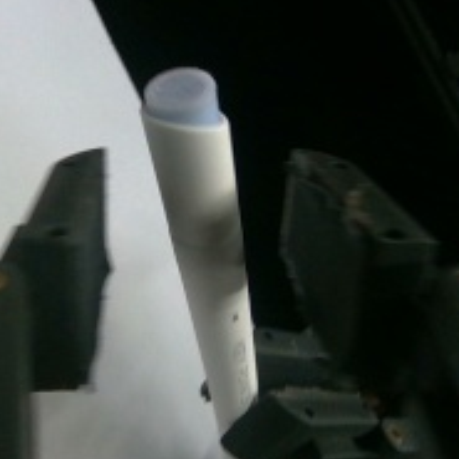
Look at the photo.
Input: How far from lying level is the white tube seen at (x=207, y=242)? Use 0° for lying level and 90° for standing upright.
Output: 23°
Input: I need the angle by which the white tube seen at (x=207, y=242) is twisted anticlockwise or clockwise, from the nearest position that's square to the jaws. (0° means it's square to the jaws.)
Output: Anticlockwise by 12°
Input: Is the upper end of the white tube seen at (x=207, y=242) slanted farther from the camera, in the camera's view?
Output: No
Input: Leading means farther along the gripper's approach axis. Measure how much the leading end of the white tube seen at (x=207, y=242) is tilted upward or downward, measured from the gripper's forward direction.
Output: Down by 67°
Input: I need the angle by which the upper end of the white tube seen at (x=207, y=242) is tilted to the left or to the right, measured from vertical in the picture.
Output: Left by 11°
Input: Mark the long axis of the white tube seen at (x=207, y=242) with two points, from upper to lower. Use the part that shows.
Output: (x=174, y=69) and (x=243, y=429)
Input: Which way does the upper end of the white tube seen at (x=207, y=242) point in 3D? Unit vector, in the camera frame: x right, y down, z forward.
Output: [-0.10, -0.68, -0.73]
